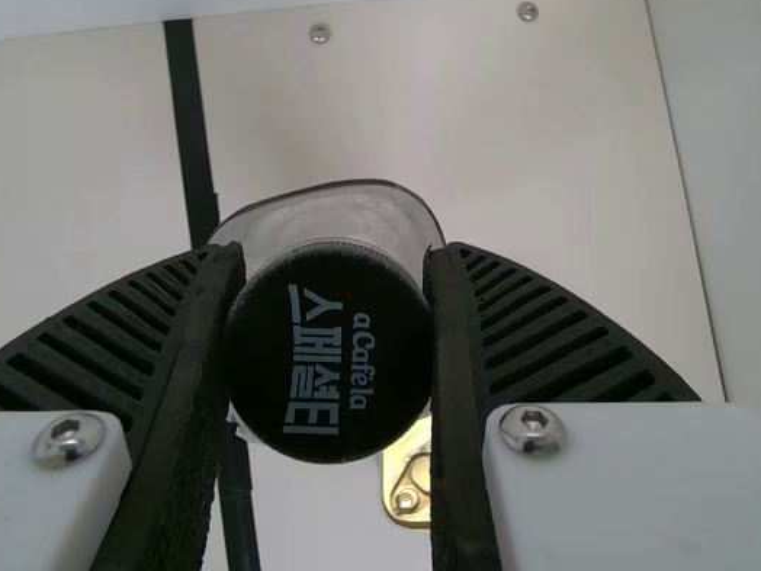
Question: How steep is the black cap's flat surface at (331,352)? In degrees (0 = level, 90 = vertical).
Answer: 14°

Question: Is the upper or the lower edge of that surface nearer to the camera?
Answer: upper

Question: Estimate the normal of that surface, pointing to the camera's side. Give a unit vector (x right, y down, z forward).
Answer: x=0.05, y=0.24, z=-0.97

